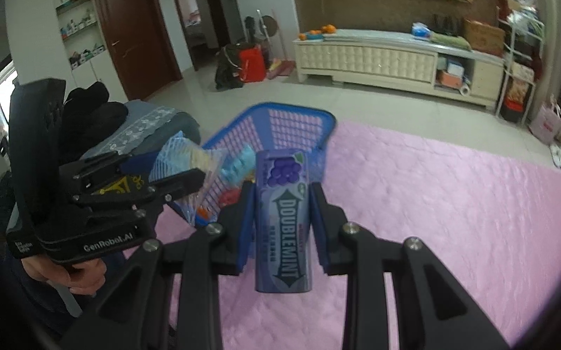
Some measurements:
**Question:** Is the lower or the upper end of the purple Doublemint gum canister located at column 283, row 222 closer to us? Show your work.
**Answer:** Ends: upper column 280, row 149; lower column 285, row 293
Axis, lower to upper (right, down, forward): (-0.03, -0.93, 0.35)
Result: Lower

